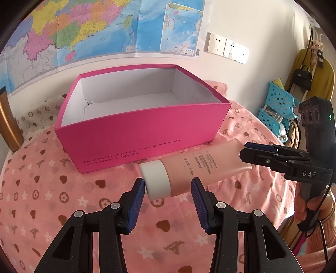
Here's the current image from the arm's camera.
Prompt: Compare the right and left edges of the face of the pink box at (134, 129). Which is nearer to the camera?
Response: Left

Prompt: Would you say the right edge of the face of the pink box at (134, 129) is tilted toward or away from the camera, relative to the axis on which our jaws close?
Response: Away

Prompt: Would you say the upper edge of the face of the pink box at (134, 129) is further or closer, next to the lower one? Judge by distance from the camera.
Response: Closer

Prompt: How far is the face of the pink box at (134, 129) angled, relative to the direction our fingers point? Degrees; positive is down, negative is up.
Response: 37

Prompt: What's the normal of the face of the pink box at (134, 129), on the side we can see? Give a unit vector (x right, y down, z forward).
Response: (0.39, 0.68, -0.62)

